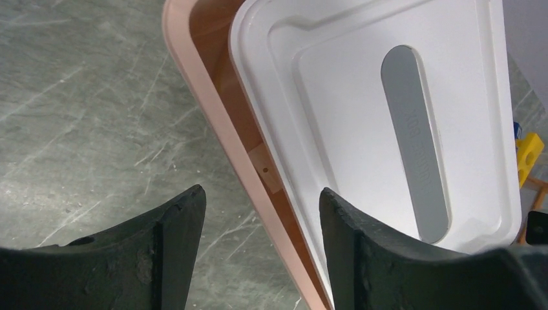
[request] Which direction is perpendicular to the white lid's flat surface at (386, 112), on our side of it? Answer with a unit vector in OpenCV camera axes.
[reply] [0.34, 0.22, -0.91]
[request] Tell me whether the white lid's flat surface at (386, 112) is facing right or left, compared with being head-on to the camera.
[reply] right
